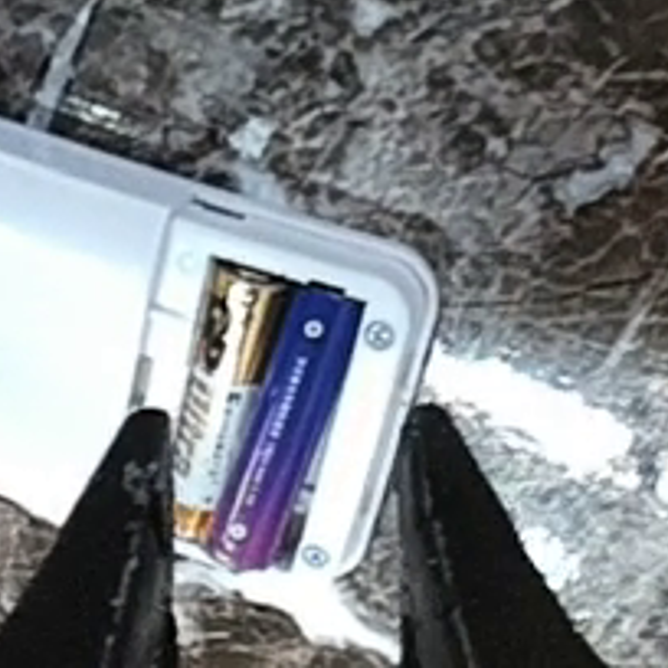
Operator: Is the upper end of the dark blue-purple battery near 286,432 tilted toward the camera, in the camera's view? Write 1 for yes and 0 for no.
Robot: 1
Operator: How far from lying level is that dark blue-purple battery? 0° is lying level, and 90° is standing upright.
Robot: 3 degrees
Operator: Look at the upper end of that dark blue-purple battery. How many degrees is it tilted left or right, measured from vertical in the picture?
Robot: 21 degrees right
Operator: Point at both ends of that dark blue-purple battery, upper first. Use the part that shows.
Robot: 337,295 and 233,567
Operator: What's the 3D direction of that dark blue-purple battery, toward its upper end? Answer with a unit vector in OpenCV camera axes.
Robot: (0.31, -0.86, -0.39)
